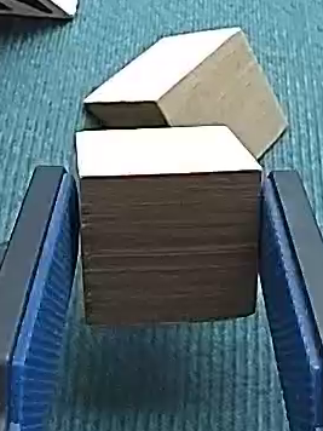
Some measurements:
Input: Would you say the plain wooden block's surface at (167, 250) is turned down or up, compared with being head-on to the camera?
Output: down
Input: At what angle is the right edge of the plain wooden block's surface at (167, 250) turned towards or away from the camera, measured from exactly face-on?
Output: 1° away
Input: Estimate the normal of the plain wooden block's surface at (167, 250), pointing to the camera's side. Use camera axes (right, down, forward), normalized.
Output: (0.01, 0.40, -0.92)
